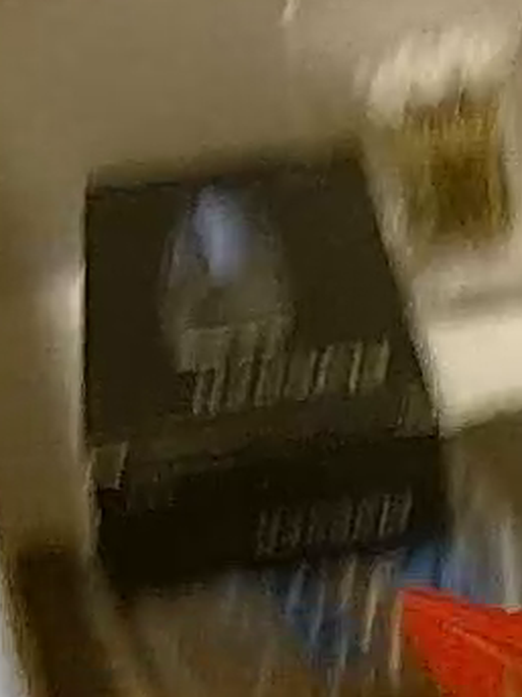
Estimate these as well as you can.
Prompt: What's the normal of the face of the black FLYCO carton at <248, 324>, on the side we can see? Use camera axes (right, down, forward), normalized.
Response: (-0.10, -0.81, -0.58)

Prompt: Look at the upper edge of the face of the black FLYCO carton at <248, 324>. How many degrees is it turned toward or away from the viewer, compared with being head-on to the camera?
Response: Away by 55°

